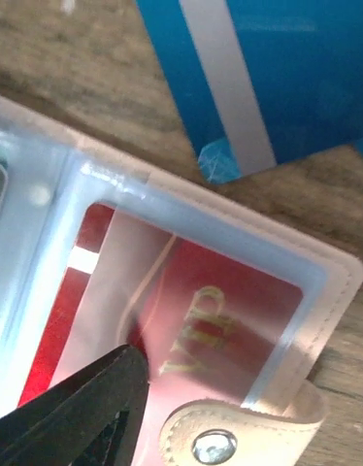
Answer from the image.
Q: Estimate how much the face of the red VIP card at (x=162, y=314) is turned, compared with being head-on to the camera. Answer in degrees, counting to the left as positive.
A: 11
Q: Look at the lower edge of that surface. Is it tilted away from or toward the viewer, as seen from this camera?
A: Away
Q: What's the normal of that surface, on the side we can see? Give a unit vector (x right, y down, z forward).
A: x=-0.14, y=0.34, z=-0.93
